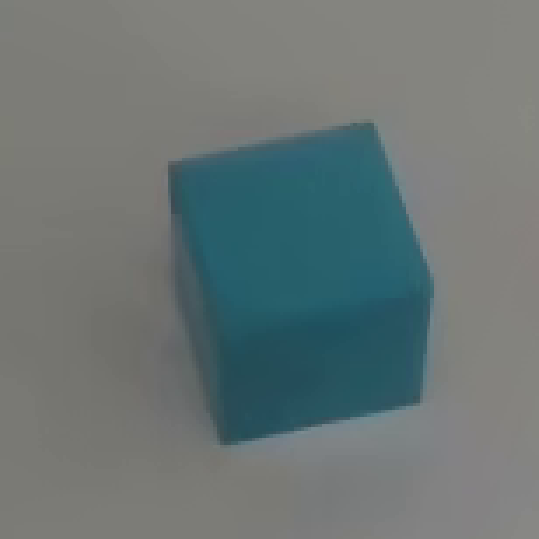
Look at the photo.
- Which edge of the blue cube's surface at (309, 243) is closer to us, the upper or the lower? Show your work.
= Normal (right, down, forward): x=0.00, y=-0.59, z=-0.81
Result: Lower.
